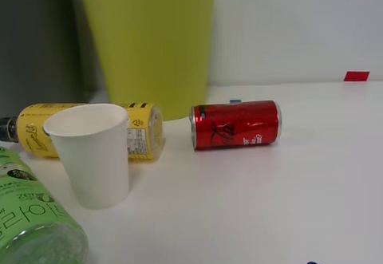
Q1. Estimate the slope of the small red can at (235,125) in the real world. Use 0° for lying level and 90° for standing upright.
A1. 2 degrees

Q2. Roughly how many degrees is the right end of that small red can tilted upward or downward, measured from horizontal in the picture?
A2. up by 2 degrees

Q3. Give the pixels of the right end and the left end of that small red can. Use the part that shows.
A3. (281,124) and (190,127)

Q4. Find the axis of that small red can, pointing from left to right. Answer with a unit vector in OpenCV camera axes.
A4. [1.00, -0.04, 0.07]

